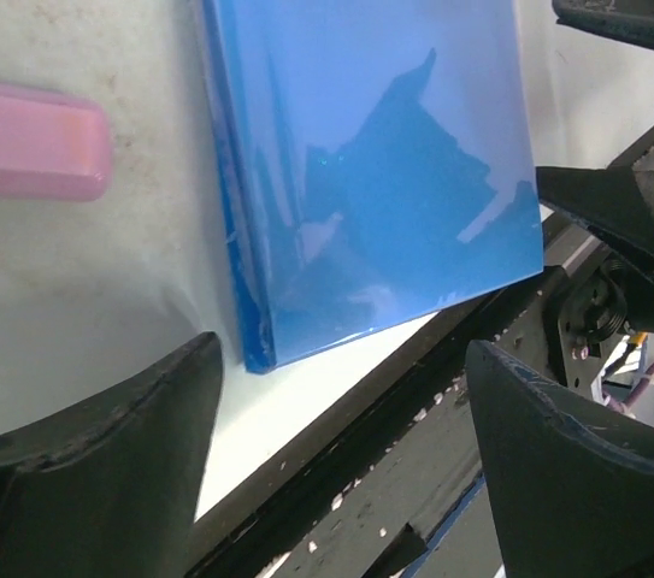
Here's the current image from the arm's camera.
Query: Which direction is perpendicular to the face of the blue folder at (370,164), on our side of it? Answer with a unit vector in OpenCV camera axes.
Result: (0.60, 0.04, -0.80)
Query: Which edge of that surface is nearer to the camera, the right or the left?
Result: Left.
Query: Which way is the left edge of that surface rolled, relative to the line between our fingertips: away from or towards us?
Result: Towards.
